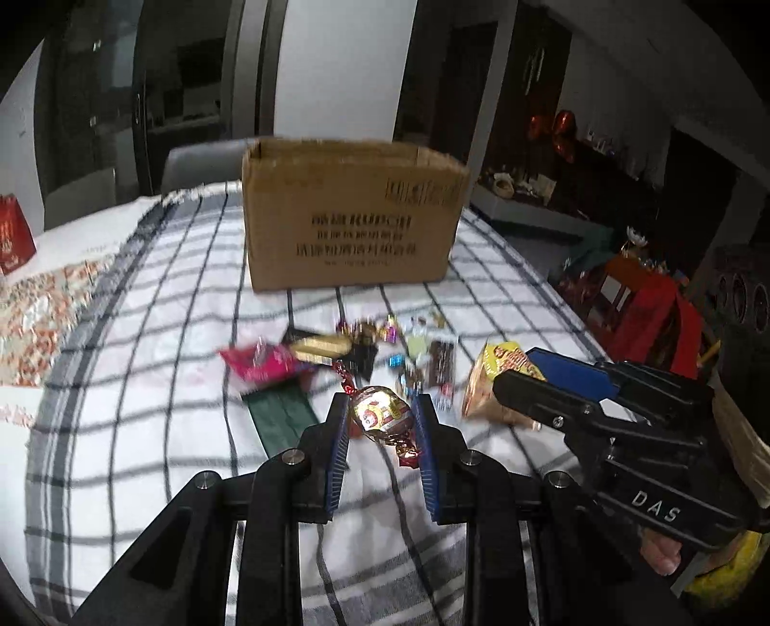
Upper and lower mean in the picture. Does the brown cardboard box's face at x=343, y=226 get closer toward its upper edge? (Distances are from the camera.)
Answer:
yes
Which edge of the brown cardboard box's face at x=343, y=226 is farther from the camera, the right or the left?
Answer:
right
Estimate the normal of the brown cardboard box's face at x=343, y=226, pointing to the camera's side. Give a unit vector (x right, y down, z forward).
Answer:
x=0.26, y=0.68, z=-0.69
